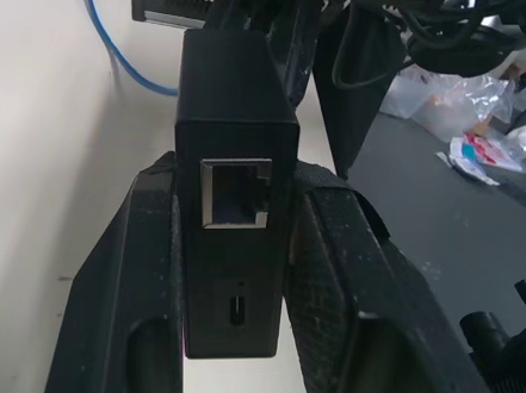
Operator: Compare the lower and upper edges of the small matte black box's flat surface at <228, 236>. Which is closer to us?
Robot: upper
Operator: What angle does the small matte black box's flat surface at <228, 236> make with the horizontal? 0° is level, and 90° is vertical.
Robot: 78 degrees
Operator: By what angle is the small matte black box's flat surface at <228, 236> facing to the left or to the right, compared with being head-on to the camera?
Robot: right by 3 degrees
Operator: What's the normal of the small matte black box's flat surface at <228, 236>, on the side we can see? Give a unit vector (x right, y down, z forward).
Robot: [0.11, 0.49, -0.86]
